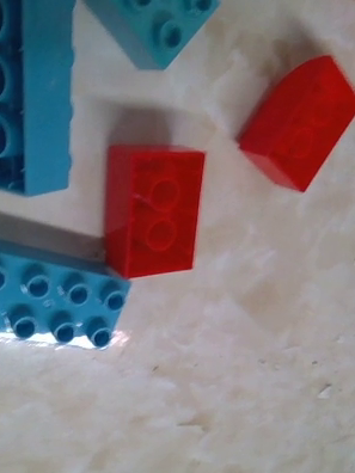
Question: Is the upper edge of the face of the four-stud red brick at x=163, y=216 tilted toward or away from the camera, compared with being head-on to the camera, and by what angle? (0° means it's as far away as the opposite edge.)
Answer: 16° toward.

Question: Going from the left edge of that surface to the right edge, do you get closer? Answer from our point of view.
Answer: No.

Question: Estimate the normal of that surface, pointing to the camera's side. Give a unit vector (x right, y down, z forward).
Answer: x=0.47, y=0.28, z=-0.84

